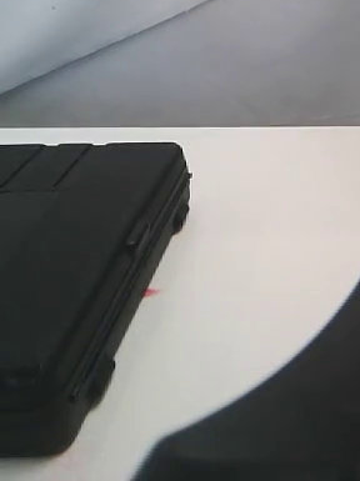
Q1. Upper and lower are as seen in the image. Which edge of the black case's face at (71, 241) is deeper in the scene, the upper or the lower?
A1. the upper edge

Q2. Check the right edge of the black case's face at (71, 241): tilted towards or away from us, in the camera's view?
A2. towards us

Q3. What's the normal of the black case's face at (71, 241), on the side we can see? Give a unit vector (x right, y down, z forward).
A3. x=-0.14, y=-0.83, z=-0.54

